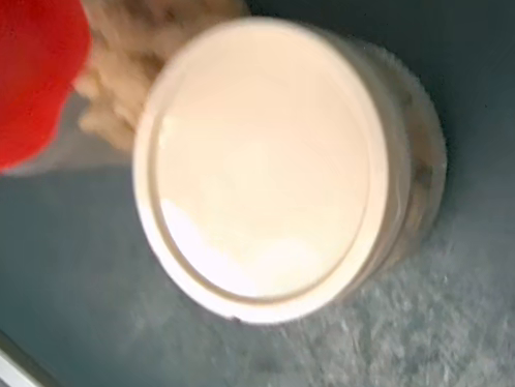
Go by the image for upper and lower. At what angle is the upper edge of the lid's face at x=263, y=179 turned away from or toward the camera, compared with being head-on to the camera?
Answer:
Toward the camera by 4°.
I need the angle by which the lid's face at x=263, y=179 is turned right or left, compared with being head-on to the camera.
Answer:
Left by 25°.
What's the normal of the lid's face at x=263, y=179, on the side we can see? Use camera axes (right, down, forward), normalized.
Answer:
(-0.43, 0.09, -0.90)
